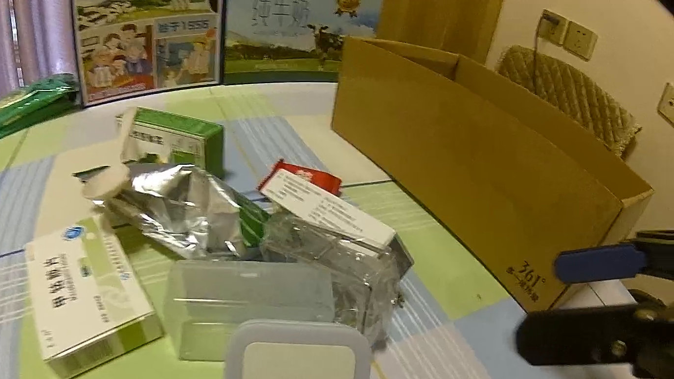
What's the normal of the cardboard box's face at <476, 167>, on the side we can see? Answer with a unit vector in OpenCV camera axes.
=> x=-0.83, y=0.19, z=-0.52
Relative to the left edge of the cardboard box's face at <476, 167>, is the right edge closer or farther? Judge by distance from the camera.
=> closer
